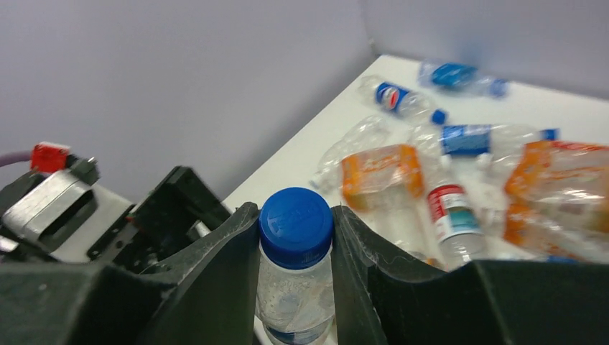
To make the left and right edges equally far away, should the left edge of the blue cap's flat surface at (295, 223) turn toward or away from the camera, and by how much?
Turn it toward the camera by 3 deg
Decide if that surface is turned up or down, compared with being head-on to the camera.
Up
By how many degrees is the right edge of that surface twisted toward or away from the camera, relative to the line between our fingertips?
Toward the camera by 2 deg
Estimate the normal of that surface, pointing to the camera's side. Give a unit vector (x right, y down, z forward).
x=-0.03, y=-0.58, z=-0.81
